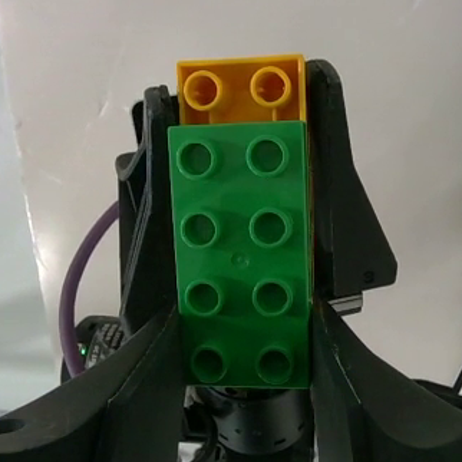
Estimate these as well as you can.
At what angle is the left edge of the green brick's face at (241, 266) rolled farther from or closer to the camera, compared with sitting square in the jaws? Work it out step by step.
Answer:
Normal (right, down, forward): [-0.17, 0.13, -0.98]
Line between the fingertips: [1.00, -0.01, -0.08]
Result: 6° farther
